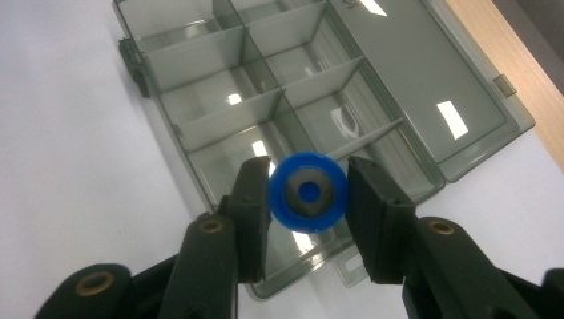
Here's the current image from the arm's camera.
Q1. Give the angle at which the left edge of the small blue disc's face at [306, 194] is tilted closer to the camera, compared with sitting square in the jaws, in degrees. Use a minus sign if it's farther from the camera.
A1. -1

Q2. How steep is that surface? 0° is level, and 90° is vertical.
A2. 28 degrees

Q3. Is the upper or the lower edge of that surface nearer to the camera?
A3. upper

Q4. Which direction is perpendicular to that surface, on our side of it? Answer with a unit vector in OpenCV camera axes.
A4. [-0.01, 0.16, -0.99]

